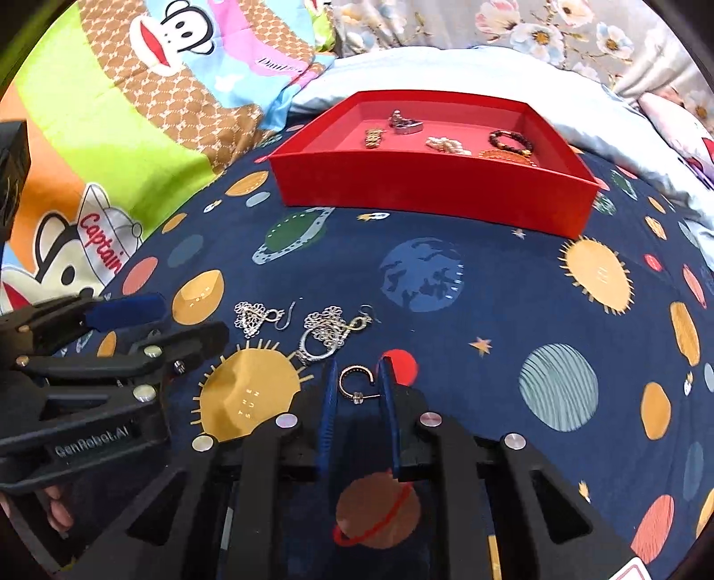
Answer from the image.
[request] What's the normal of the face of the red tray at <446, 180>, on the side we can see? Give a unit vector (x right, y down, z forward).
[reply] [-0.28, 0.79, -0.55]
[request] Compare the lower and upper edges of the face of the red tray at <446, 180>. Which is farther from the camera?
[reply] lower
